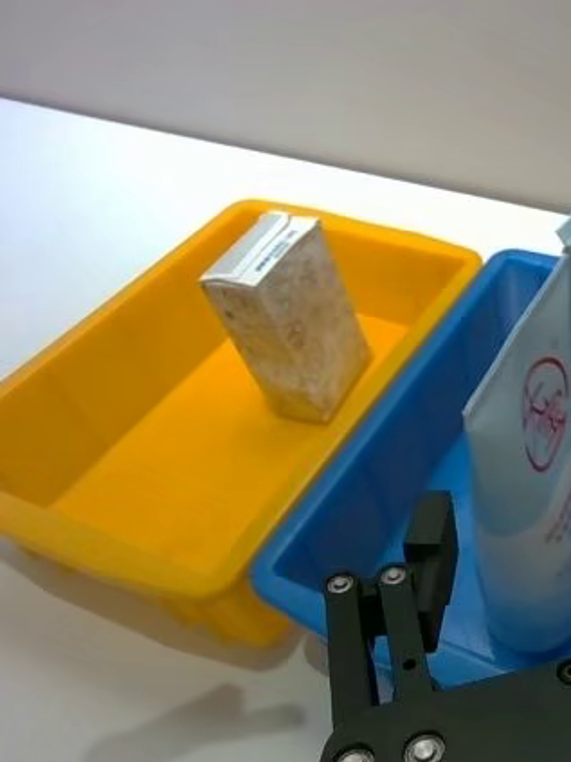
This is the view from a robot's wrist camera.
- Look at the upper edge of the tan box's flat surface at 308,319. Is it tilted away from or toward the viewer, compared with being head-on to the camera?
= Toward the viewer
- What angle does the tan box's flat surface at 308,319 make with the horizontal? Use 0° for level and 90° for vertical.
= 89 deg
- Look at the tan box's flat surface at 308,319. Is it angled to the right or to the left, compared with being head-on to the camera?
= To the right
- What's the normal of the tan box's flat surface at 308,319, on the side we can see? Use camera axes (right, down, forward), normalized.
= [0.76, 0.23, -0.60]
